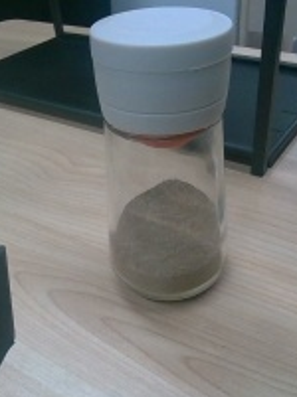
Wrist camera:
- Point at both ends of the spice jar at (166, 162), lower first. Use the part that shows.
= (170, 299) and (162, 9)
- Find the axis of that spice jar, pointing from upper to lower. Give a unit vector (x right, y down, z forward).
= x=0.05, y=0.81, z=0.59
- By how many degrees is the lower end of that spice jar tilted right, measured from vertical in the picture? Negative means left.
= 2
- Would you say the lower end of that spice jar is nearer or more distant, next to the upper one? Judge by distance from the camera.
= More distant.
